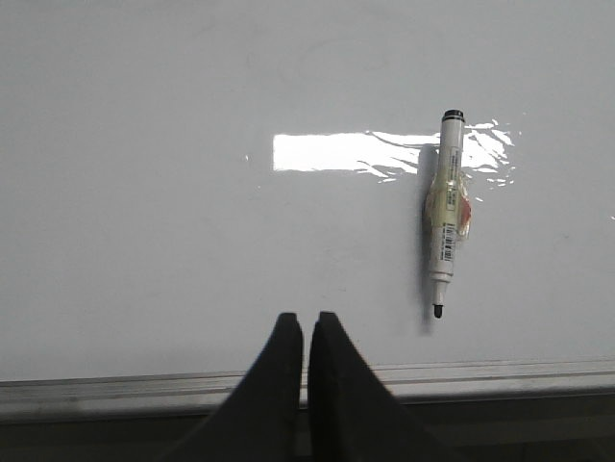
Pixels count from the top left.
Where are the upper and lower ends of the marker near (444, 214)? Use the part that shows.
(453, 110) and (436, 317)
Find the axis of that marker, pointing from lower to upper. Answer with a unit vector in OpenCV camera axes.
(0.16, -0.95, 0.26)
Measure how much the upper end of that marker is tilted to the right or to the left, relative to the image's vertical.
right by 5 degrees
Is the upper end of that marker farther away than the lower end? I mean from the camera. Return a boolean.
true
